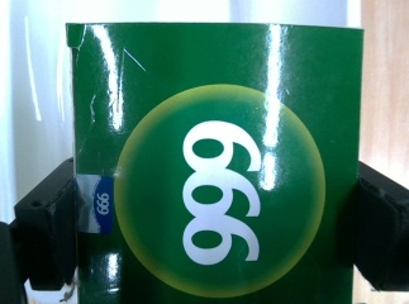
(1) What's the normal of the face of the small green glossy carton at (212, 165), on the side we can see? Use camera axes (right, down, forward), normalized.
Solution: x=0.07, y=0.09, z=-0.99
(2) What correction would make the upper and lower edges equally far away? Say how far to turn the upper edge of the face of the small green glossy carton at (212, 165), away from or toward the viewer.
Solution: Turn it 8° away from the viewer.
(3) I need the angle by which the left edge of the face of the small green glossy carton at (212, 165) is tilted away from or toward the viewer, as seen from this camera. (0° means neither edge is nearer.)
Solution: 6° toward the viewer.
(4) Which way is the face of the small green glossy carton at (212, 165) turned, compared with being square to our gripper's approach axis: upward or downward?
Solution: Upward.
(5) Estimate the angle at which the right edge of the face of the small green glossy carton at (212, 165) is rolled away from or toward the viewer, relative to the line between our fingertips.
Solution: 0°.
